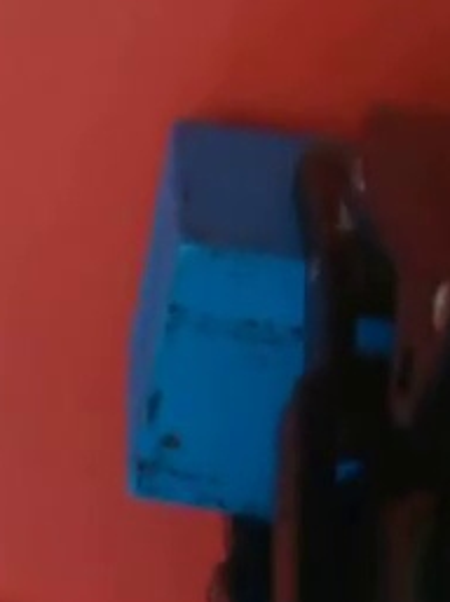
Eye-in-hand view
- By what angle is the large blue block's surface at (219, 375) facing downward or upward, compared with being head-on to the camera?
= downward by 31 degrees
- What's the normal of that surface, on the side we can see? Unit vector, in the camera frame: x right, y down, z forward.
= [-0.04, 0.47, -0.88]
